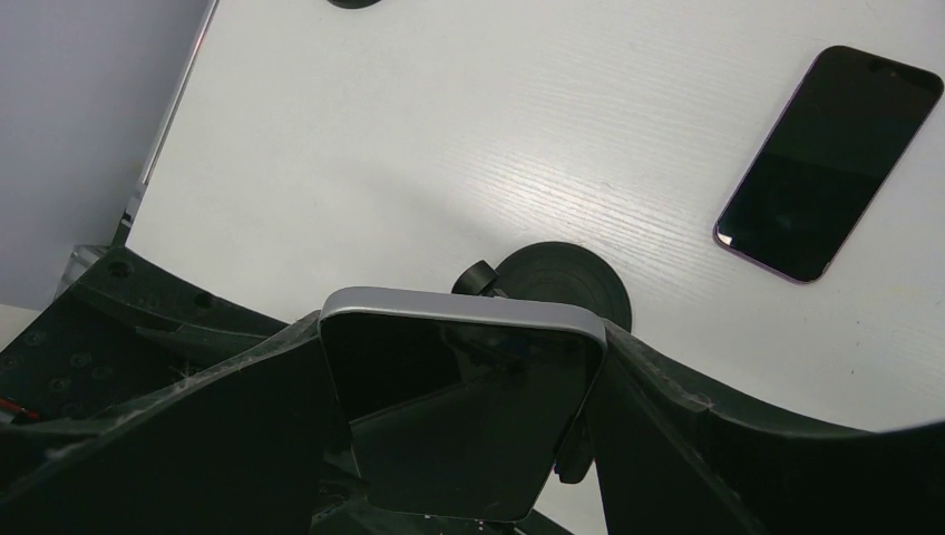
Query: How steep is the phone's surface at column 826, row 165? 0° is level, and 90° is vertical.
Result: 1°
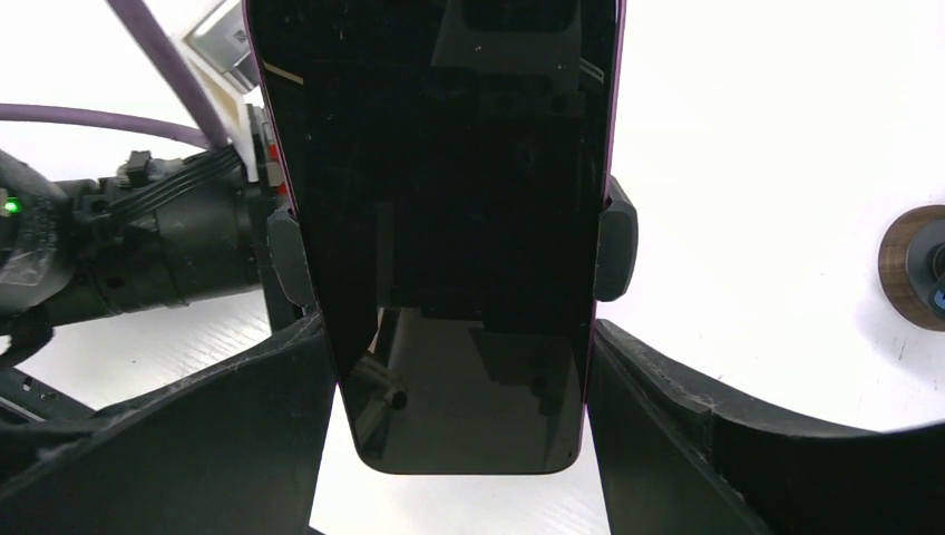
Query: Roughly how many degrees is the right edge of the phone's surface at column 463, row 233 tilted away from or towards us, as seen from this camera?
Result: towards by 3°
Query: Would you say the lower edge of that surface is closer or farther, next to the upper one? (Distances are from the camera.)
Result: farther
